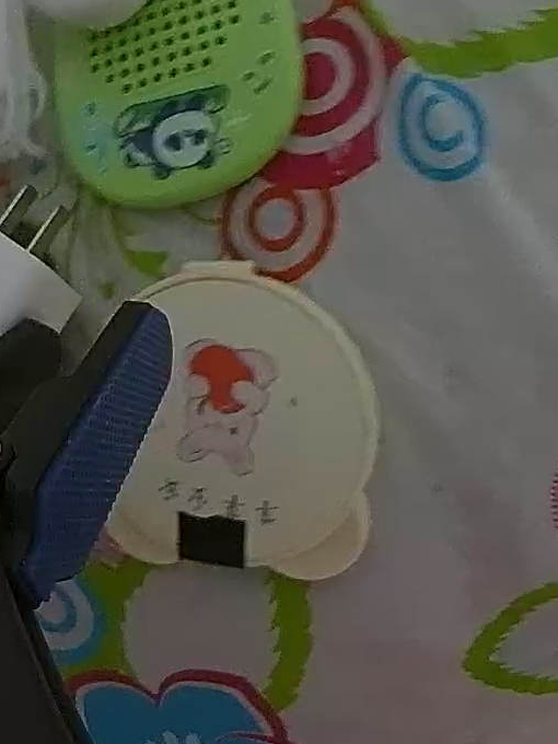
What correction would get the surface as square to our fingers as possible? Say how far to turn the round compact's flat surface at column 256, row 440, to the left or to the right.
Turn it 3° to the right
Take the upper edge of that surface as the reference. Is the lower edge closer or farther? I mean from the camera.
Farther
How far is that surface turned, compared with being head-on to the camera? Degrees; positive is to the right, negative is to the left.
-14
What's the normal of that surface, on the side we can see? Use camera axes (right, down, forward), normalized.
(-0.21, 0.08, -0.97)
